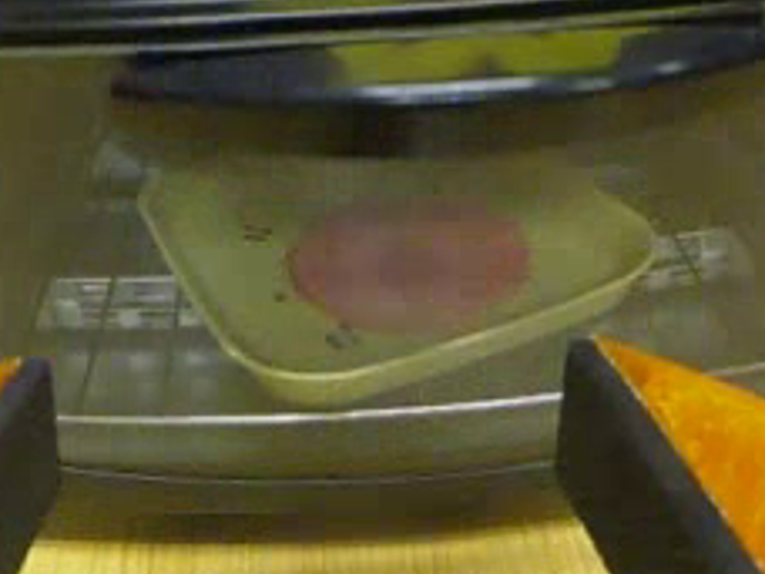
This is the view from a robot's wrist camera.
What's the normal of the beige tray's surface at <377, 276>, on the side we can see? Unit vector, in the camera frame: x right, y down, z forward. [0.08, 0.63, -0.78]
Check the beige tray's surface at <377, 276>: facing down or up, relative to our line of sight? Down.
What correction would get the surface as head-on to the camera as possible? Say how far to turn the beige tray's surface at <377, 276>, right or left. Turn it left by 6°.
